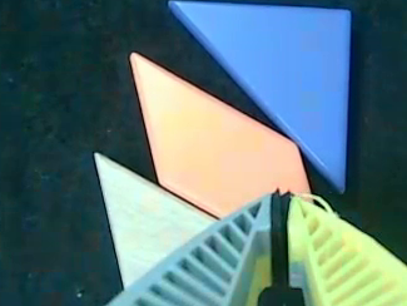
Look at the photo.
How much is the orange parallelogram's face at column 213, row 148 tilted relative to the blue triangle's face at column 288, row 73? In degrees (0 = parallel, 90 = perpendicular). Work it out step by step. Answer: Normal (right, down, forward): x=-0.17, y=-0.09, z=-0.98
Other normal: x=-0.17, y=-0.12, z=-0.98
Result: 2 degrees
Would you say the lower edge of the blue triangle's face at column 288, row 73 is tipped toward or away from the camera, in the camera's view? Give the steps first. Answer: Normal (right, down, forward): x=-0.17, y=-0.12, z=-0.98
Result: toward the camera
